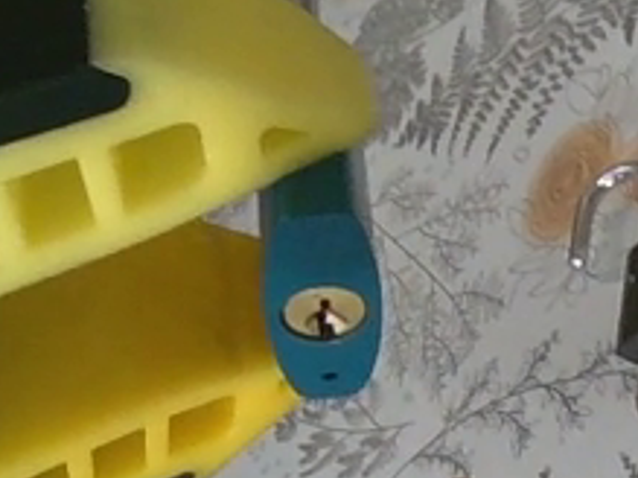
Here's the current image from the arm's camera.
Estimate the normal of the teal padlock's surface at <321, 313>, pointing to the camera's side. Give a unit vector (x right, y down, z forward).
(0.09, 0.72, -0.69)
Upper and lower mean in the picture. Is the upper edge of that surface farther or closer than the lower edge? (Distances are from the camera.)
closer
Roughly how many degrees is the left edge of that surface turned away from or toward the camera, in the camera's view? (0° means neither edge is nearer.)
8 degrees toward
